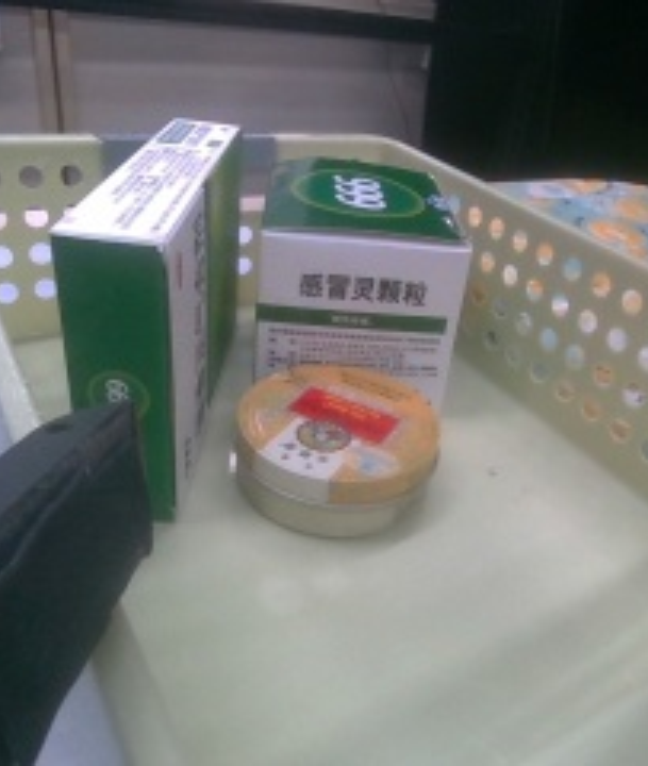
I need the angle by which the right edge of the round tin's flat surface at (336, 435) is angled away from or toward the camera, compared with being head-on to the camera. away by 8 degrees
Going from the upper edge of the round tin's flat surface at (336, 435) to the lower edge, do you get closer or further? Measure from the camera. closer
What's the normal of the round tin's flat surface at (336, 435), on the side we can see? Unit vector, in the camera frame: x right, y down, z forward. [0.08, -0.82, -0.56]
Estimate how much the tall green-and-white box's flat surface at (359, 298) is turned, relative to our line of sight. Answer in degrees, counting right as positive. 5
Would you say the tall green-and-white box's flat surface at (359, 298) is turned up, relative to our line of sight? no
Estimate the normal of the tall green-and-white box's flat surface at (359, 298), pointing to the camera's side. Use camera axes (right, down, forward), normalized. [0.04, 0.54, -0.84]
